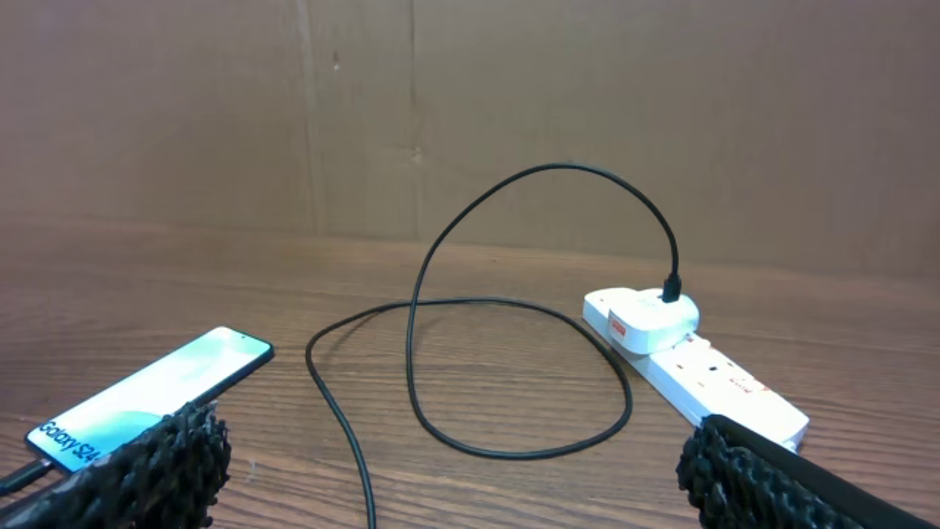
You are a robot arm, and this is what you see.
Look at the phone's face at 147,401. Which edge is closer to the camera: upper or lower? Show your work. Normal (right, down, forward): [0.00, -0.90, -0.44]
Result: lower
